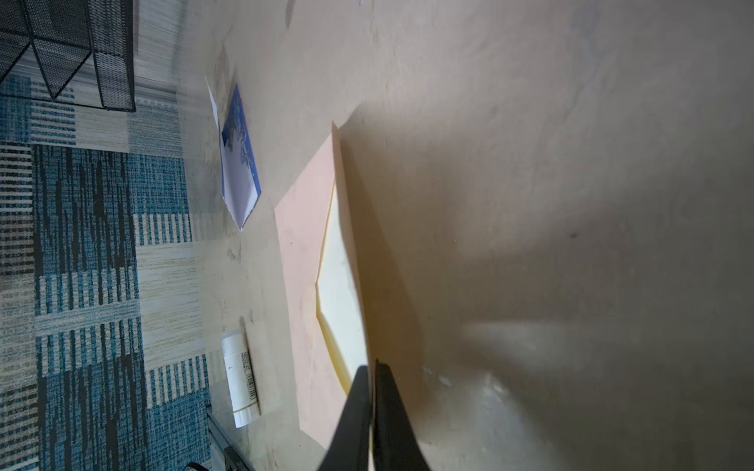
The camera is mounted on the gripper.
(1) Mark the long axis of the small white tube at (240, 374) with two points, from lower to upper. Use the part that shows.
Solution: (249, 422) and (231, 330)
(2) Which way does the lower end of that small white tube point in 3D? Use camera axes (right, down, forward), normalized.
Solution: (0.35, 0.91, -0.24)
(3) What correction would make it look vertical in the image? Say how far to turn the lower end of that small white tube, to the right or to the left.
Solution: turn it 11° left
